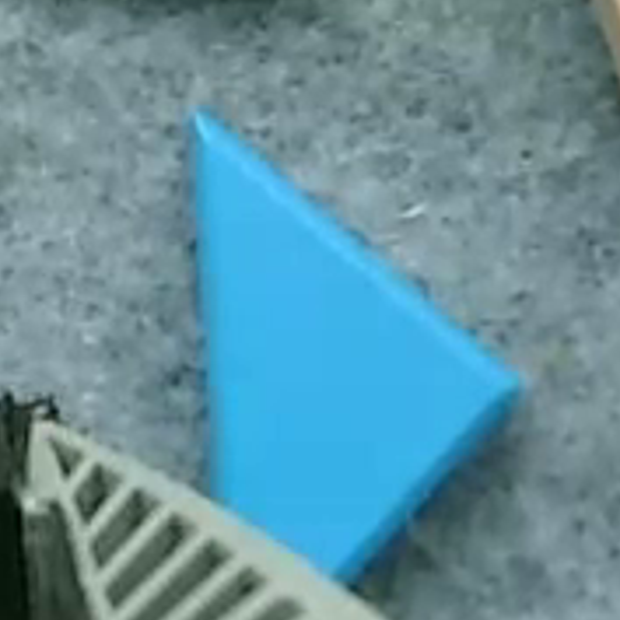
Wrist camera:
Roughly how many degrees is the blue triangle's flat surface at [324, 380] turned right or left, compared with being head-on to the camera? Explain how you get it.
Normal (right, down, forward): x=-0.05, y=-0.05, z=-1.00
Result: left by 2 degrees
